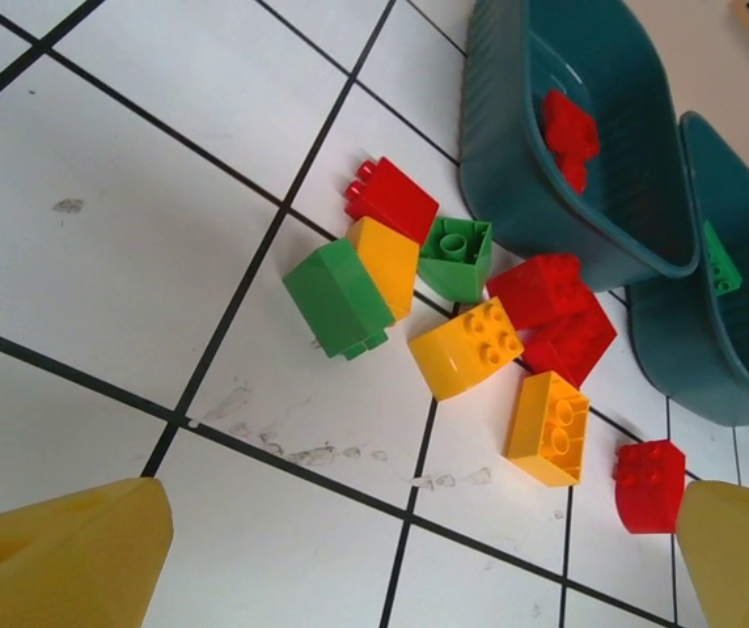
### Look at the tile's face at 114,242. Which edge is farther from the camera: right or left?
the right edge

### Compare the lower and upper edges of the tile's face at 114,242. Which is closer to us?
the lower edge

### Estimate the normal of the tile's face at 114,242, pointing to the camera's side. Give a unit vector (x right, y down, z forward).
(0.54, -0.32, -0.78)

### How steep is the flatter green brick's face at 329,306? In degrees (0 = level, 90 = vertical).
88°

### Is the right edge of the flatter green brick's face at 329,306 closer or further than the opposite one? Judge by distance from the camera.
closer

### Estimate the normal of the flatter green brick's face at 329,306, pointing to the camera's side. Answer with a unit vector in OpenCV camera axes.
(-0.65, 0.39, -0.66)

